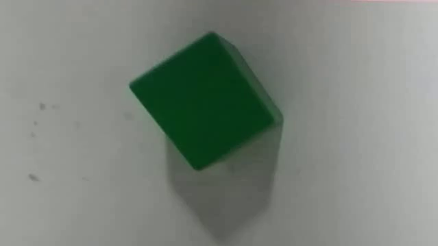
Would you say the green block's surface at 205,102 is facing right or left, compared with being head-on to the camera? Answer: left
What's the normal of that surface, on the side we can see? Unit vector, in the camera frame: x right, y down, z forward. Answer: (-0.23, 0.04, -0.97)
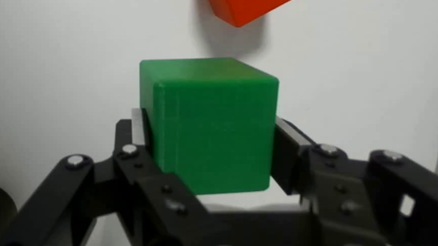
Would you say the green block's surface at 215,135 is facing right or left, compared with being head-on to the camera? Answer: right
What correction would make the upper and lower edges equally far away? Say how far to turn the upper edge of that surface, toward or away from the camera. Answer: turn it 23° away from the camera
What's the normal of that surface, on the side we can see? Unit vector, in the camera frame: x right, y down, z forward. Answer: (0.29, 0.35, -0.89)
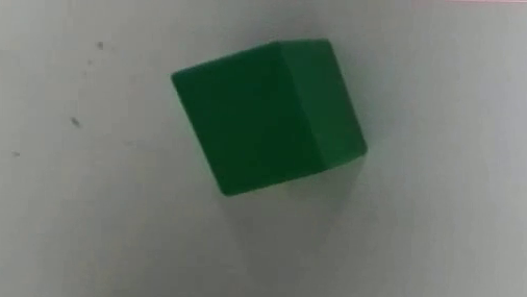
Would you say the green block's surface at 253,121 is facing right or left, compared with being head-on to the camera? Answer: left
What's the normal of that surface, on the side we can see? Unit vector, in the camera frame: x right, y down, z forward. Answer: (-0.48, 0.18, -0.86)
